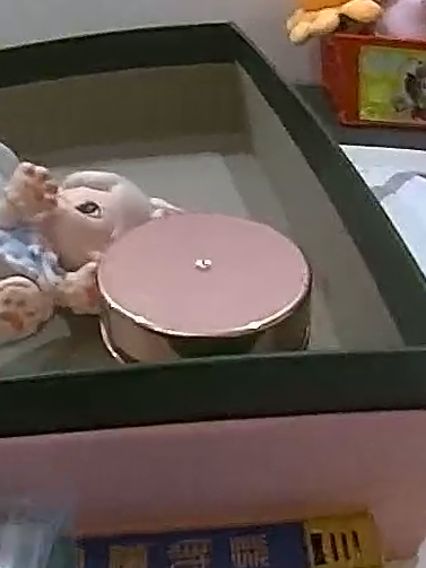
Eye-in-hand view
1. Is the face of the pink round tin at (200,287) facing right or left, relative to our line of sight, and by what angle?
Left by 4 degrees
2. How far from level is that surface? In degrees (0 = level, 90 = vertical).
2 degrees
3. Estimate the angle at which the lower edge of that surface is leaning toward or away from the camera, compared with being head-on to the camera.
Toward by 52 degrees
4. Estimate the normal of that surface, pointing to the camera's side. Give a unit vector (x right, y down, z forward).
x=-0.03, y=-0.79, z=-0.62
